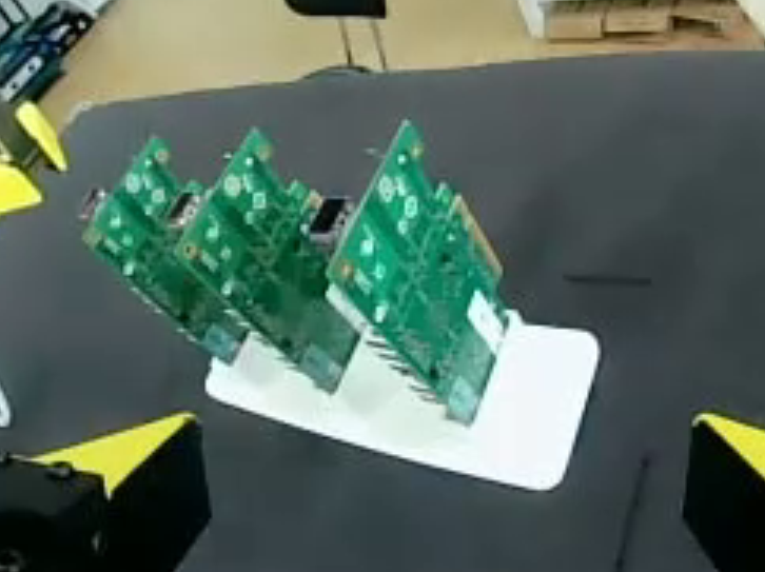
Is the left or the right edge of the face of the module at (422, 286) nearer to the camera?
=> the left edge
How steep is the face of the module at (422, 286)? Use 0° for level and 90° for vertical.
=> 90°
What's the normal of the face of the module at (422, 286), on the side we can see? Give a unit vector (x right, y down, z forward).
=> x=0.80, y=0.12, z=-0.59
